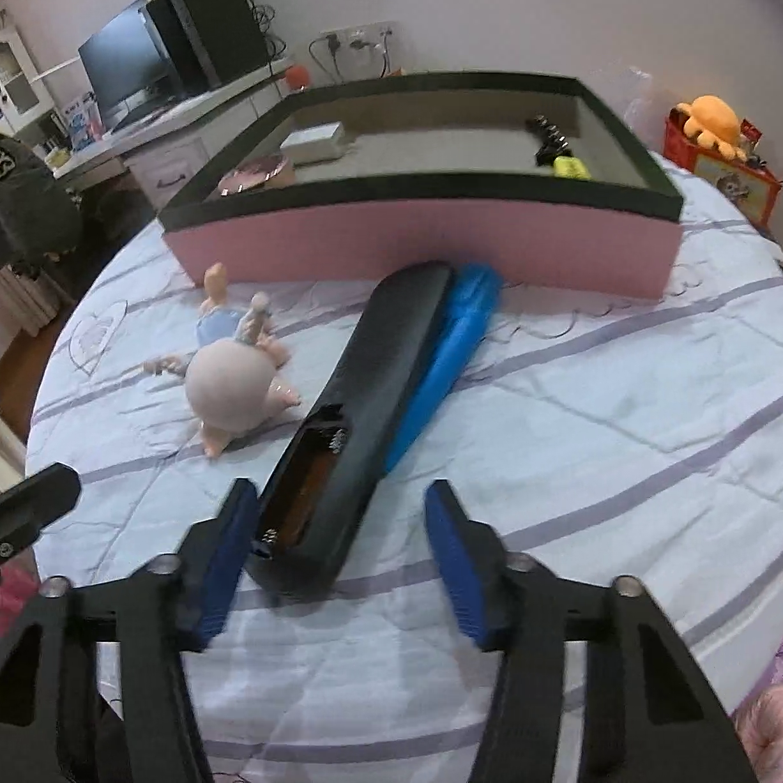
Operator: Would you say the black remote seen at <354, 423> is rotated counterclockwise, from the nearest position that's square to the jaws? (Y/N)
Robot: N
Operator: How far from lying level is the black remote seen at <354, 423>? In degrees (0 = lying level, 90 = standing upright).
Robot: 1 degree
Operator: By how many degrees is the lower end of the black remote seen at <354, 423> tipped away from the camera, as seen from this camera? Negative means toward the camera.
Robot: -30
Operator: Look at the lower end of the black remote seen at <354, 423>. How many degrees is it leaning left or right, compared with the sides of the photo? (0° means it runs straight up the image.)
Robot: Left by 25 degrees
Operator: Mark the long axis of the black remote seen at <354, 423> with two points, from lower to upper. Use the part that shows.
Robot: <273, 589> and <431, 256>
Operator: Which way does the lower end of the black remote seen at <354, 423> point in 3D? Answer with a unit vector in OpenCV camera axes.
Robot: [-0.34, 0.79, -0.50]
